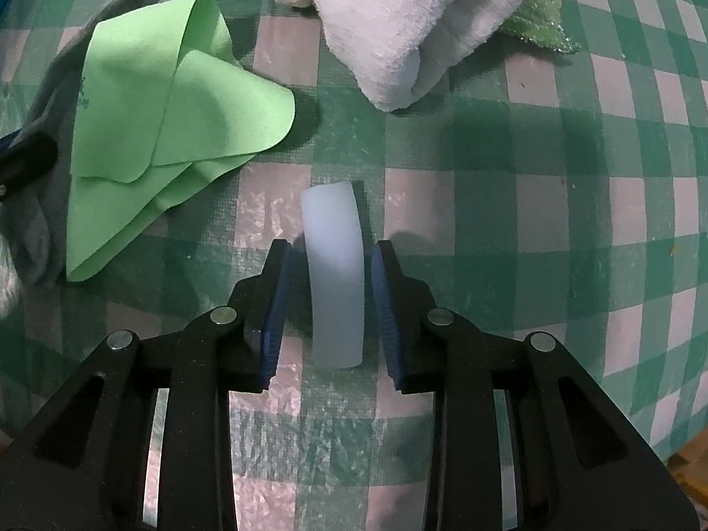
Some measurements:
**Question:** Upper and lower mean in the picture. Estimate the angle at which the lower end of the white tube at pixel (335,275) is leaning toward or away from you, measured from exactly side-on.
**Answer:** away from me by 5°

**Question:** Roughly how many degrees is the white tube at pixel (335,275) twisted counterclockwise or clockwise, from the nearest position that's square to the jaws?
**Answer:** counterclockwise by 4°

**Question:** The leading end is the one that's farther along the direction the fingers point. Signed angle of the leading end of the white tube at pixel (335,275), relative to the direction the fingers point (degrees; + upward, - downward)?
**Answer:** 62

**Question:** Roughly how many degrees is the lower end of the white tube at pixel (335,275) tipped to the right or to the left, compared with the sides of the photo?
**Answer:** to the right by 4°

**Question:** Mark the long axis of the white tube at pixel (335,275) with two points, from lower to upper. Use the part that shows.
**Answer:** (341,368) and (329,182)

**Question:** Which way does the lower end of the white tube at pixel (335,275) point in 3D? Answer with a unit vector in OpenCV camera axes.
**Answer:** (0.07, 1.00, 0.06)

